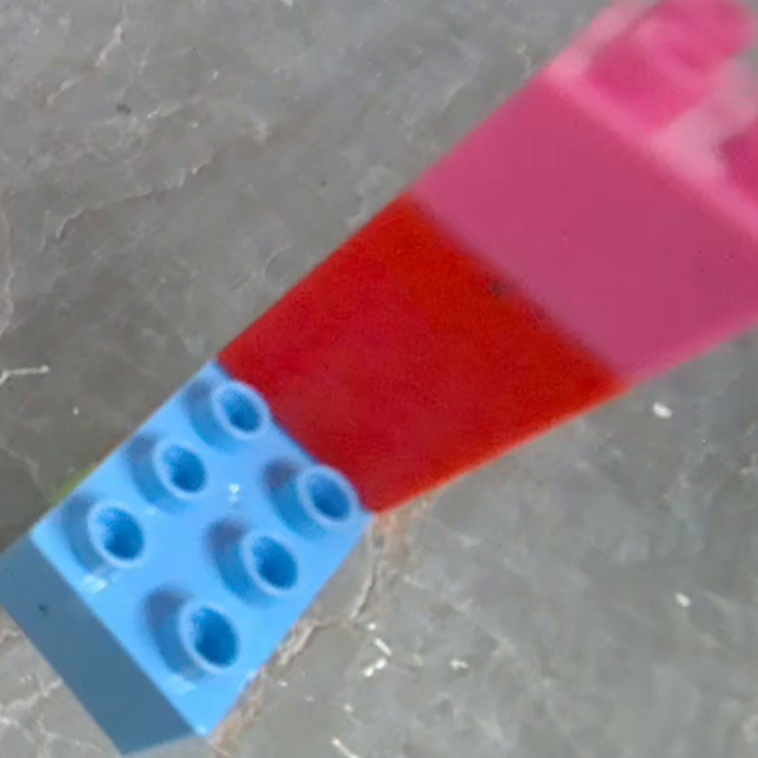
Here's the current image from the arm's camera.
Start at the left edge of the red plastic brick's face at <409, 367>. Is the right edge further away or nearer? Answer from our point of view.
nearer
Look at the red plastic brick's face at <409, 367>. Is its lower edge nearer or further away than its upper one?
further away
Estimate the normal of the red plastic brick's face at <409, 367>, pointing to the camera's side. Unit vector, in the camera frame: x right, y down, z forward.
x=-0.37, y=0.44, z=-0.82
